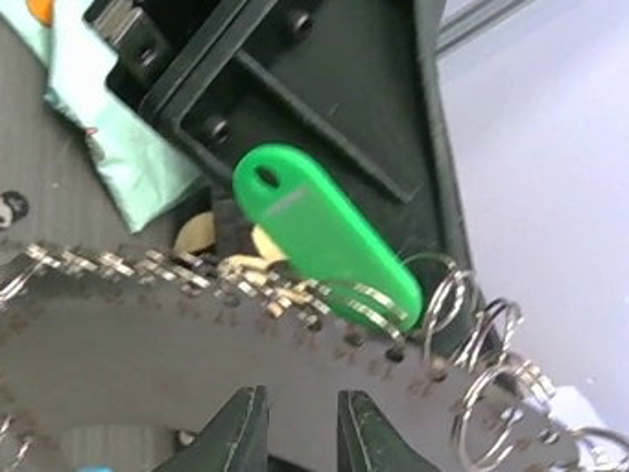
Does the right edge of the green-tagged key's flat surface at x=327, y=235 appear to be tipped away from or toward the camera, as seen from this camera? Toward.
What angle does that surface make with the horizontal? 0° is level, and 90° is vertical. 88 deg.
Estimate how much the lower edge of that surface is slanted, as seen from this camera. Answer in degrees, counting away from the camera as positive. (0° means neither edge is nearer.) 14
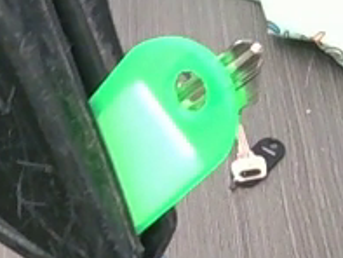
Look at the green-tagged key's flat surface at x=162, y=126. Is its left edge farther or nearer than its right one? Farther.
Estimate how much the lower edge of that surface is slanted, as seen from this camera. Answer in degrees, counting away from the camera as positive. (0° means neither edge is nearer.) 16
